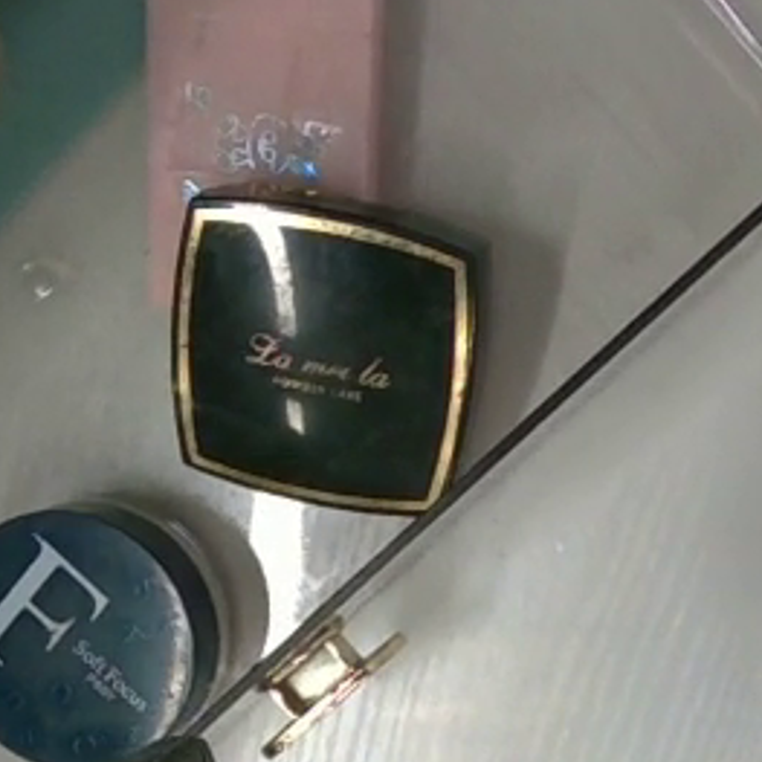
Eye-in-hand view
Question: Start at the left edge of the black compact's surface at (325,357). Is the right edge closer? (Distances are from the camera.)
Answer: Yes

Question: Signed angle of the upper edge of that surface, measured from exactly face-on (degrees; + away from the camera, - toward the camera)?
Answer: -15

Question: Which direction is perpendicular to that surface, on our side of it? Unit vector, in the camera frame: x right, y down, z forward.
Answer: (-0.26, 0.26, -0.93)

